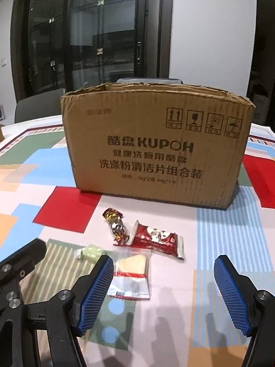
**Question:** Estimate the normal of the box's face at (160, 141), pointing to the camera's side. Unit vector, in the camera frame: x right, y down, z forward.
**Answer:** (-0.25, 0.58, -0.78)

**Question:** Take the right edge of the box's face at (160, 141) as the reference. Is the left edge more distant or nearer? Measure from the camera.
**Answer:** More distant

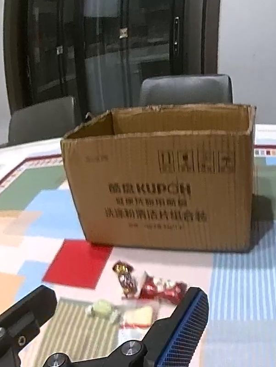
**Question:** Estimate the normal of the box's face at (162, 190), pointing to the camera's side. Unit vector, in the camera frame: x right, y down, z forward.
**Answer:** (-0.38, 0.47, -0.80)

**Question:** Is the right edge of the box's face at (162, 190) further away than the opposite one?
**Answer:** No

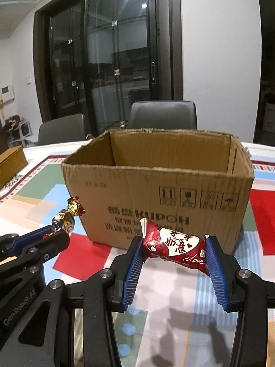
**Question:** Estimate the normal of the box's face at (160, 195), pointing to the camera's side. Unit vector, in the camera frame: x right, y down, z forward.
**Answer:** (-0.35, 0.54, -0.77)

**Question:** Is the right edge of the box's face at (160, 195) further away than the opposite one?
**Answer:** No

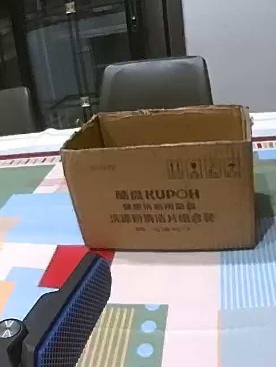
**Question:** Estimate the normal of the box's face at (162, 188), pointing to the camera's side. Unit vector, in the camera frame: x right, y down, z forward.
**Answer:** (-0.24, 0.50, -0.83)

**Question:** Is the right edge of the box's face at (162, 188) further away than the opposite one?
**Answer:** No

